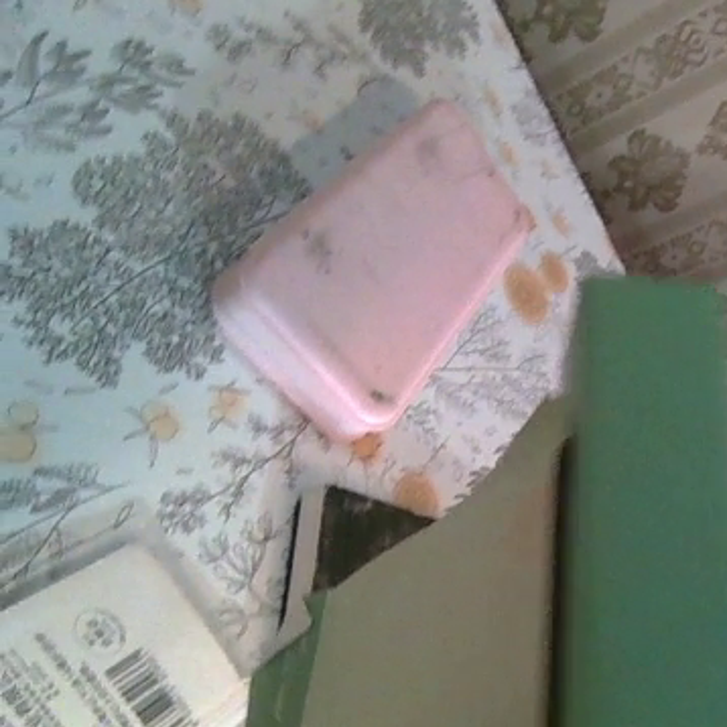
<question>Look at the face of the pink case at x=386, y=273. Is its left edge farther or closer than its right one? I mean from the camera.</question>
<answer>closer</answer>
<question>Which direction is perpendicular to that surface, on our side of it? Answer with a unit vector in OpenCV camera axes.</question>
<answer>[0.62, -0.30, -0.73]</answer>
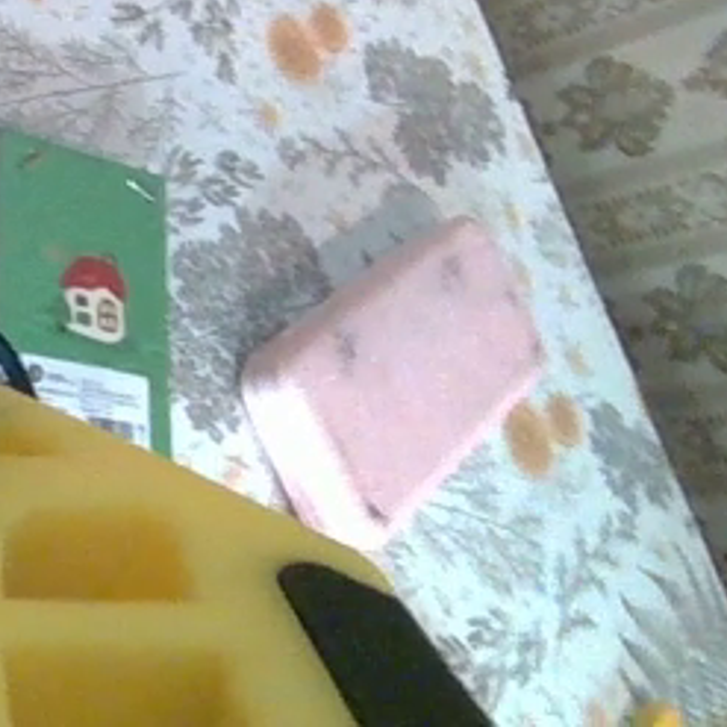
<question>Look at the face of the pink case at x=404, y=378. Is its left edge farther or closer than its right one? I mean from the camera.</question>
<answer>closer</answer>
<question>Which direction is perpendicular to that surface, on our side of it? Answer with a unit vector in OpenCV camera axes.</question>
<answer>[0.79, -0.19, -0.59]</answer>
